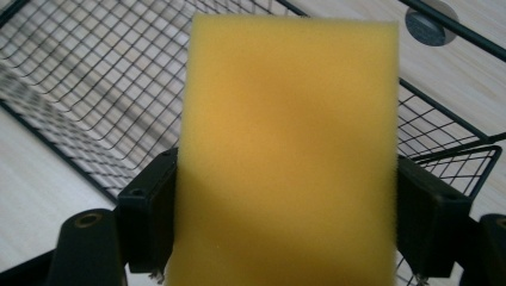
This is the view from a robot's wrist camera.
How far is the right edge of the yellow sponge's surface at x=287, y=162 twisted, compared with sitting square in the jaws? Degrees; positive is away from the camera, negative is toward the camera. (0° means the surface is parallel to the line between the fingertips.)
-2
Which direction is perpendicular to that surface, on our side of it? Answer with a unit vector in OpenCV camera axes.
(-0.03, -0.06, -1.00)
